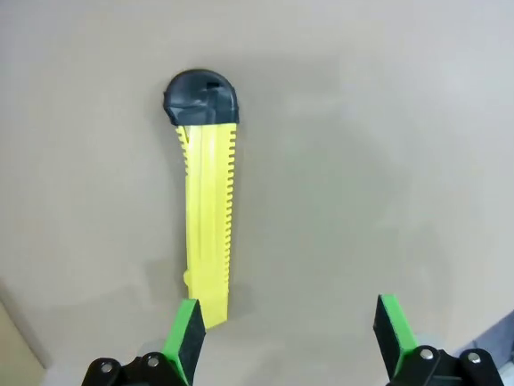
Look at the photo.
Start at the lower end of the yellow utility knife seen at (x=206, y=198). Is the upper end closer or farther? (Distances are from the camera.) Closer.
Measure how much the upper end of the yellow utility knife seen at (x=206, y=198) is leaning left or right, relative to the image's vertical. 0°.
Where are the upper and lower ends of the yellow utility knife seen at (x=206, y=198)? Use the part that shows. (x=210, y=69) and (x=211, y=327)
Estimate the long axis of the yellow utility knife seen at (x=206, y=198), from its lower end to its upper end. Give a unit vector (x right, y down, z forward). x=0.03, y=-0.97, z=-0.23
